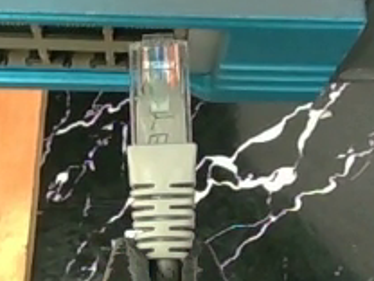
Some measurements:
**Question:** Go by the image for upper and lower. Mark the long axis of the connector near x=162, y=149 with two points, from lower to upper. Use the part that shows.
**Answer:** x=169, y=261 and x=154, y=36

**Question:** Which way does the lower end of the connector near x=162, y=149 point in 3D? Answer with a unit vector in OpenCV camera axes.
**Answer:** (0.07, 0.99, -0.15)

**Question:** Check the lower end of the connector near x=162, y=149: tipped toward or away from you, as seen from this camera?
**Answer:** Toward

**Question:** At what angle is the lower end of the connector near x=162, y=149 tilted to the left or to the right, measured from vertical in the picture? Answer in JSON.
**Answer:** {"direction": "right", "degrees": 4}

